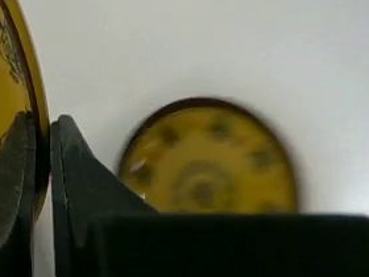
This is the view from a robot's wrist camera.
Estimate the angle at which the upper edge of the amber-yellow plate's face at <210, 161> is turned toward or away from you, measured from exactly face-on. away from me by 8°
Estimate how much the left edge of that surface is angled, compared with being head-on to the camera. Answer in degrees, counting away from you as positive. 18
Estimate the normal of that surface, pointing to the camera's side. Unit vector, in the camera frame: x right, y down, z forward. (-0.34, -0.17, -0.92)
